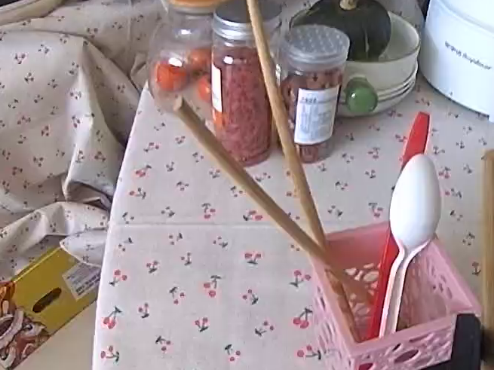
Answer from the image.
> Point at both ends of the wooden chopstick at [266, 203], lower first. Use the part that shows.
[367, 298] and [173, 102]
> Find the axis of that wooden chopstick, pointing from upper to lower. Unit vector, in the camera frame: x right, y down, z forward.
(0.60, 0.59, 0.55)
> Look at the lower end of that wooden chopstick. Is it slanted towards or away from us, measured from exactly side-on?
away from us
